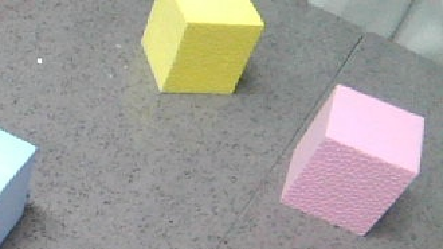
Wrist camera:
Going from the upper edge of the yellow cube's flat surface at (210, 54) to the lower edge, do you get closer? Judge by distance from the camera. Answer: No
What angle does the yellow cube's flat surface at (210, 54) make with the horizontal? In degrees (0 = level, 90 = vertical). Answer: 90°
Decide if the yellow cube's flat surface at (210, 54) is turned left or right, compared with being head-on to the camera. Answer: Right
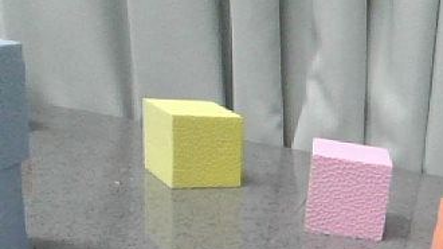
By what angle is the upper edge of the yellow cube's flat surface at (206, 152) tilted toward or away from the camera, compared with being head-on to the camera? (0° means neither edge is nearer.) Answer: Toward by 15°
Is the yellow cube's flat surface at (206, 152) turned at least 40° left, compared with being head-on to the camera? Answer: No
